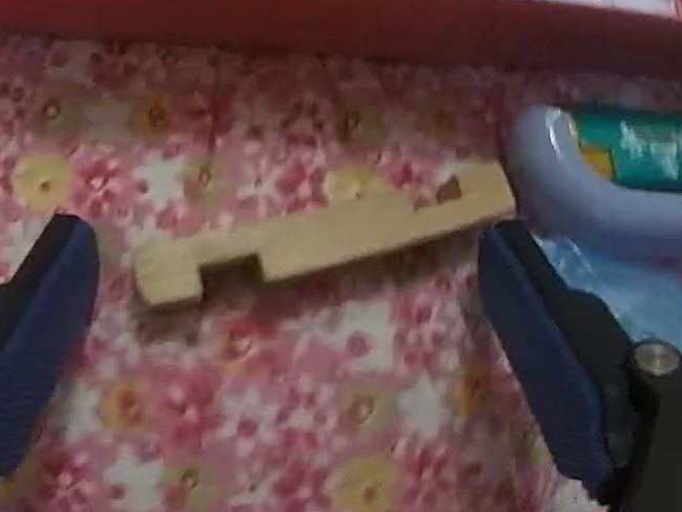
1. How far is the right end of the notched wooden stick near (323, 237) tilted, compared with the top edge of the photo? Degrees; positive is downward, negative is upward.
-12
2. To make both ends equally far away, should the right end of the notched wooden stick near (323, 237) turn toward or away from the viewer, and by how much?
Turn it 11 degrees toward the viewer.
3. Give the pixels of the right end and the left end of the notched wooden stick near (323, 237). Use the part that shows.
(512, 190) and (132, 272)
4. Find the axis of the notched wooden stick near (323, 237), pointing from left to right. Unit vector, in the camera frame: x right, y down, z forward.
[0.96, -0.22, 0.19]
